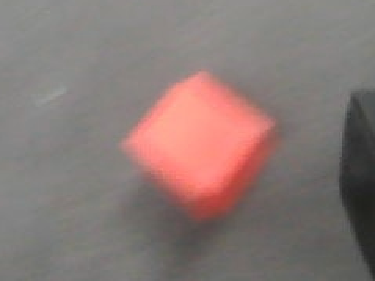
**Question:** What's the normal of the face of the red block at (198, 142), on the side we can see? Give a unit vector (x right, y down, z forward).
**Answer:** [-0.06, -0.31, -0.95]

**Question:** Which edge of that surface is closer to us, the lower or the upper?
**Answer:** lower

